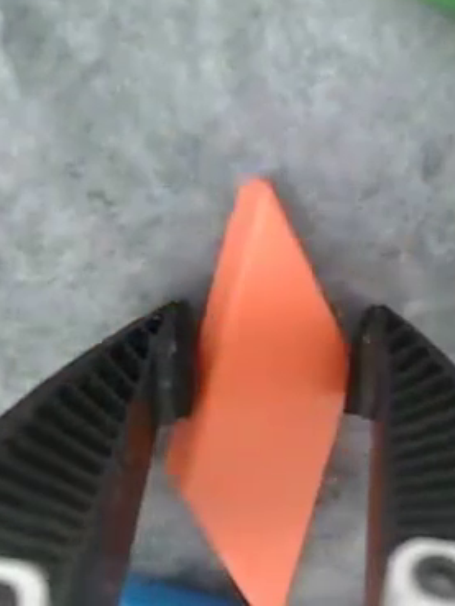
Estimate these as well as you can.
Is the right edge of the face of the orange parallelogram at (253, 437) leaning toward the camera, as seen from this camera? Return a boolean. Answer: false
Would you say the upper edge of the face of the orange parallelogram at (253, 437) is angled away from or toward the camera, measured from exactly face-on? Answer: toward
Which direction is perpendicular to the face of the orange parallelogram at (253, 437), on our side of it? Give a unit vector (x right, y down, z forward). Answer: [0.21, 0.31, -0.93]
